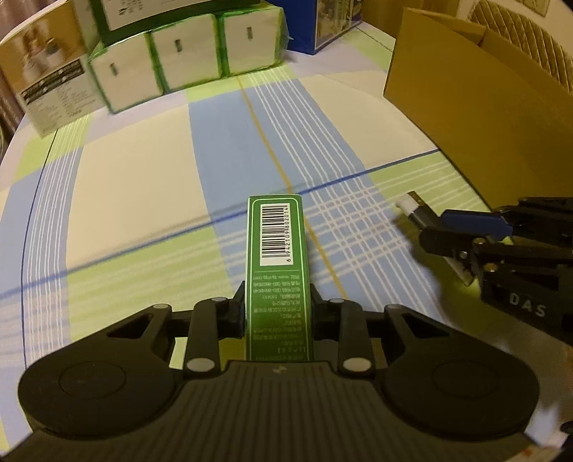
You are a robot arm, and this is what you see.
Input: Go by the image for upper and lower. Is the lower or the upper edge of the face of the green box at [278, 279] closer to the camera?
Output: the lower edge
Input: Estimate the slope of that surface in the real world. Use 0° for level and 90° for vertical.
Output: 5 degrees
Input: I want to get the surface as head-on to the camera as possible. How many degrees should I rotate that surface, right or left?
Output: 0 degrees
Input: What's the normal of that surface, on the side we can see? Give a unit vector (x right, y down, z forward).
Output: (0.03, -0.54, -0.84)
